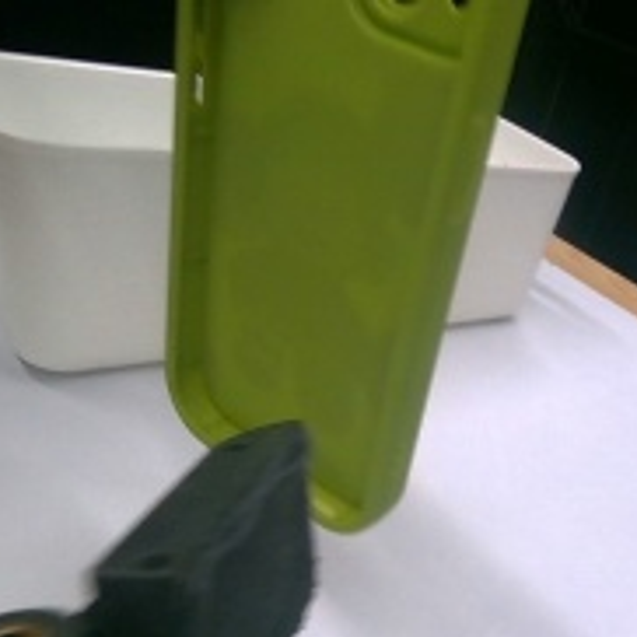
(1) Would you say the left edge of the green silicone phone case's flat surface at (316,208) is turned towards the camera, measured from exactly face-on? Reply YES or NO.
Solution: NO
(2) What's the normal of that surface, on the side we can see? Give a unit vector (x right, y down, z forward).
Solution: [-0.76, 0.12, -0.64]
